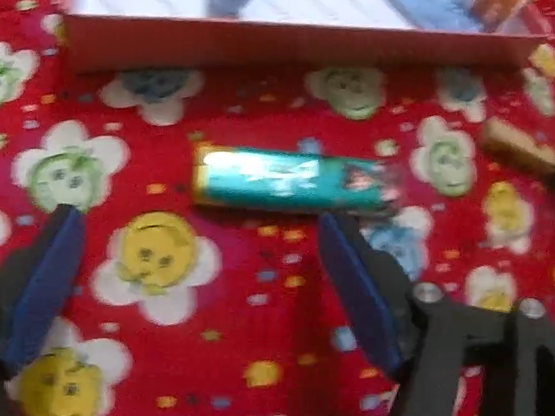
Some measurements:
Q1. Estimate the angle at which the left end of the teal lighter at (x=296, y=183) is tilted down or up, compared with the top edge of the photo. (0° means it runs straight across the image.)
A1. 4° up

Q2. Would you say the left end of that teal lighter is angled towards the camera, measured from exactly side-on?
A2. yes

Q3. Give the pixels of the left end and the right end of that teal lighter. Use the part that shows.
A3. (x=192, y=173) and (x=400, y=189)

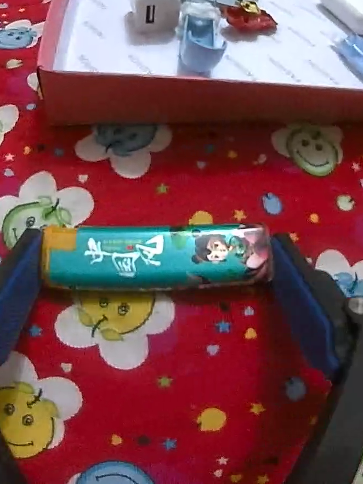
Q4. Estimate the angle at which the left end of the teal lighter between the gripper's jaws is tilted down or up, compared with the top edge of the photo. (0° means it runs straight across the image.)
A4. 2° down

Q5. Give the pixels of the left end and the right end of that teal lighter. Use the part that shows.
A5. (x=41, y=258) and (x=271, y=251)

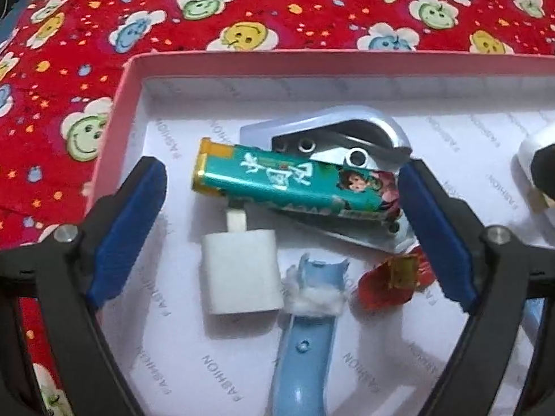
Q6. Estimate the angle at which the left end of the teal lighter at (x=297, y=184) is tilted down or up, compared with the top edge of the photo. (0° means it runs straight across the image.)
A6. 12° up

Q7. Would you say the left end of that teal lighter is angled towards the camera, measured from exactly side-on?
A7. yes

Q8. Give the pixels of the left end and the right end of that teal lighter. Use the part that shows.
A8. (x=196, y=159) and (x=400, y=202)

